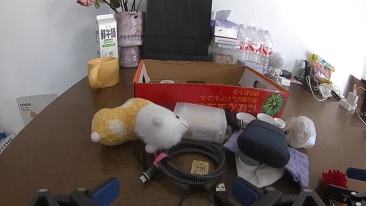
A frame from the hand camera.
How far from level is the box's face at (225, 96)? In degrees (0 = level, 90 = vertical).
88 degrees

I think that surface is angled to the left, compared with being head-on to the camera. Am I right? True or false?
false

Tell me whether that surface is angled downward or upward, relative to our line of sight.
downward

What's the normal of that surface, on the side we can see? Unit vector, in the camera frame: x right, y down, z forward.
(0.15, 0.45, -0.88)

